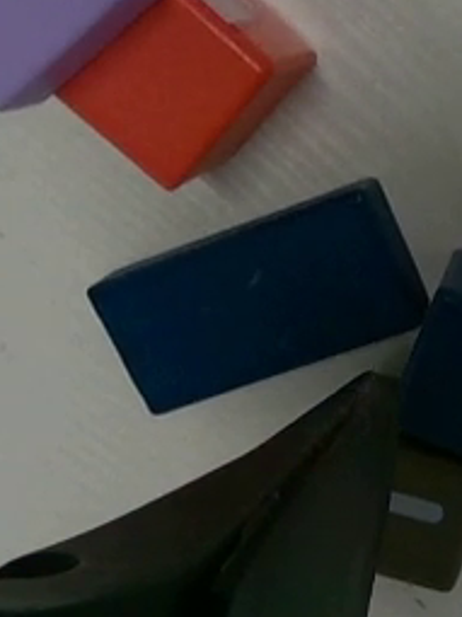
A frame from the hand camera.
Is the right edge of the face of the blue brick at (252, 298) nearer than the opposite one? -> yep
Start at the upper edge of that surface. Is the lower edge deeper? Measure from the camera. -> yep
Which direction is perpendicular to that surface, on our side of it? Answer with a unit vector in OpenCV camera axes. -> [-0.32, 0.32, -0.89]
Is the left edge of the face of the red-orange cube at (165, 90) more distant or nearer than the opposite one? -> more distant
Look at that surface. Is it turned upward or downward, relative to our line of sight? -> downward
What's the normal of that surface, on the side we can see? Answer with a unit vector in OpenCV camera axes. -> [-0.30, 0.34, -0.89]
